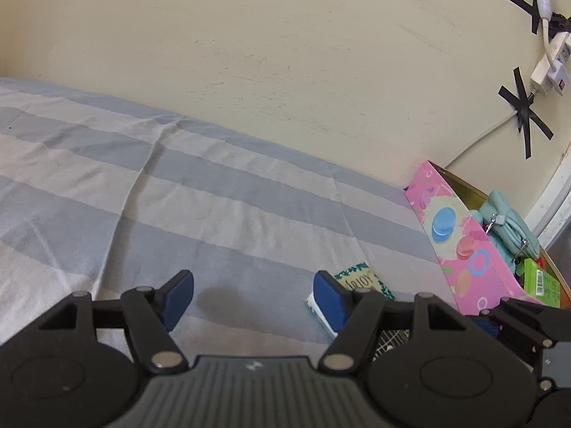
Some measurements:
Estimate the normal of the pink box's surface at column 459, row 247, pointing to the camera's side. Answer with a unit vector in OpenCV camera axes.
(-0.93, -0.33, -0.14)

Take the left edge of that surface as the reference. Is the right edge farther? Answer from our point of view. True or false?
False.

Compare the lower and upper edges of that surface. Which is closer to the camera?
Lower.

